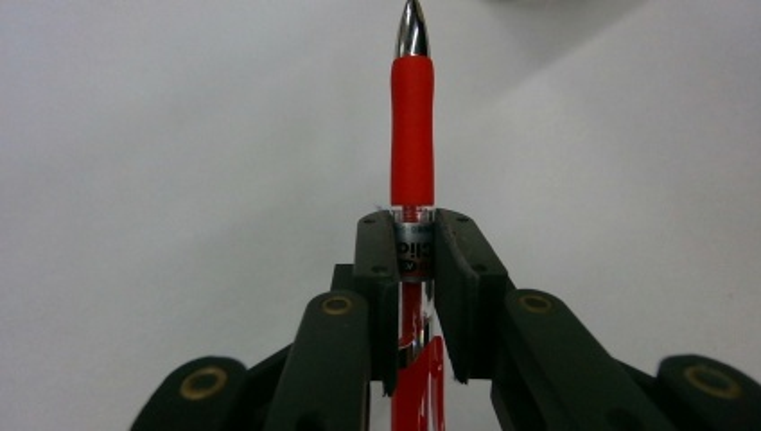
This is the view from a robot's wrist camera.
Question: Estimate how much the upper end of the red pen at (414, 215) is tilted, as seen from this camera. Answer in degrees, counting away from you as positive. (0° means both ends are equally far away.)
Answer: 0

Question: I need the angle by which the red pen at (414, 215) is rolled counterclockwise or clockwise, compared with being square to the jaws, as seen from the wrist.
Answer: 2° CCW

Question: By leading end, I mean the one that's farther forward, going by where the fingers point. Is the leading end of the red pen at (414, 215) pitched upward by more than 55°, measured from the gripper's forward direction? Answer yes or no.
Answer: yes

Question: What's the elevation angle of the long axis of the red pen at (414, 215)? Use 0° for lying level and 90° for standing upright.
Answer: 13°

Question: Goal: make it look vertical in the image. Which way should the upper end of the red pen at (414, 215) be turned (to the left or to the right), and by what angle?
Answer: turn it 2° right

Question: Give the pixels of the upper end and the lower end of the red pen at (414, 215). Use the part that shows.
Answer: (408, 0) and (420, 430)

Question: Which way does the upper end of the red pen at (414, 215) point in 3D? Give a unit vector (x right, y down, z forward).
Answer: x=-0.03, y=-1.00, z=0.00

